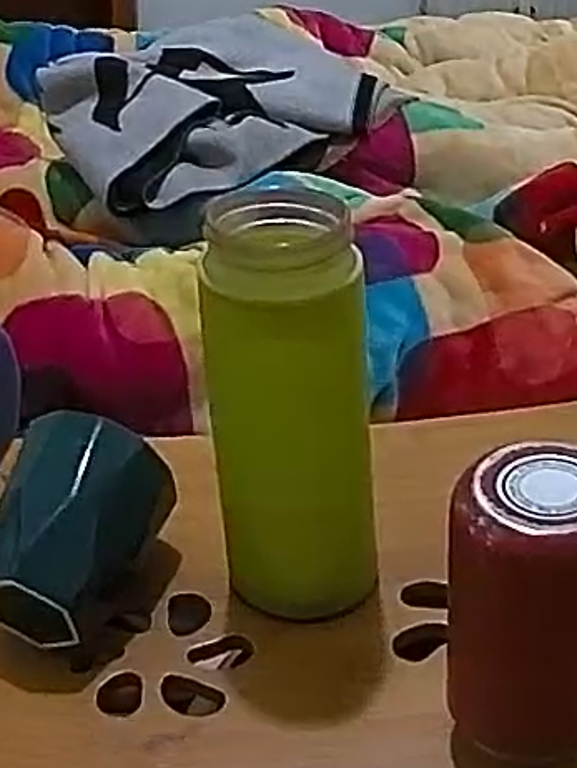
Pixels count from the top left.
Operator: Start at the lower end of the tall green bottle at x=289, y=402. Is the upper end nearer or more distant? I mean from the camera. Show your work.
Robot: Ends: upper x=273, y=183; lower x=312, y=619
Axis, lower to upper (right, down, forward): (-0.06, -0.86, -0.51)
Result: nearer
